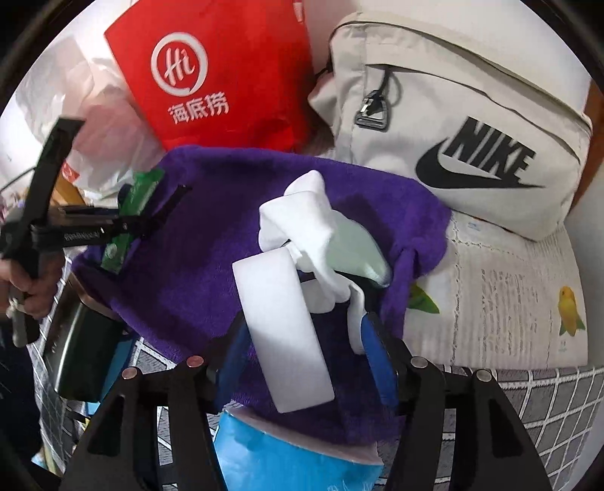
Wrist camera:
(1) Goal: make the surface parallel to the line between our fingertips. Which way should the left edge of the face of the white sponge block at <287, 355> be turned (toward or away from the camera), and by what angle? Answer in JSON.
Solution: {"turn": "toward", "degrees": 2}
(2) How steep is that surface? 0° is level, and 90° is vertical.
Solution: 16°
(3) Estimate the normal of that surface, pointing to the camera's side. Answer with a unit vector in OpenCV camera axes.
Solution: [-0.05, -0.29, -0.95]
